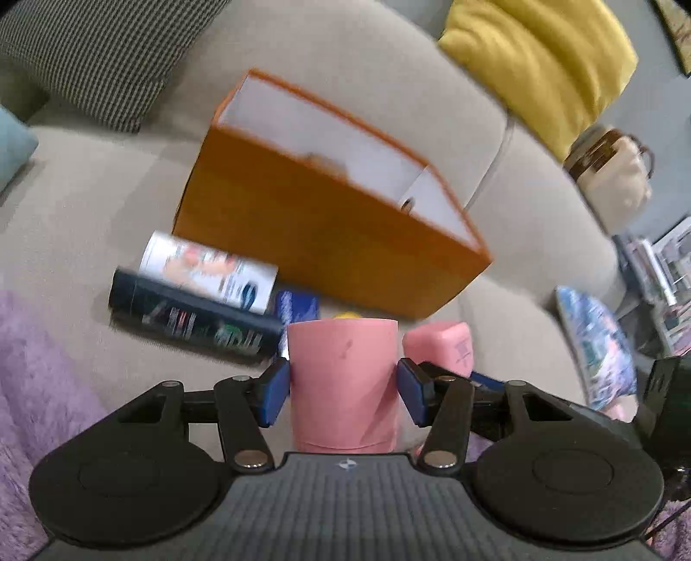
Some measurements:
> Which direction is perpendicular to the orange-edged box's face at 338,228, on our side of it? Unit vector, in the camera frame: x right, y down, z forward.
(0.15, 0.76, -0.64)
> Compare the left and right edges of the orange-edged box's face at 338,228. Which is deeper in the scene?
The right edge
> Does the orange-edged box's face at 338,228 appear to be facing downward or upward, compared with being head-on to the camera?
Downward
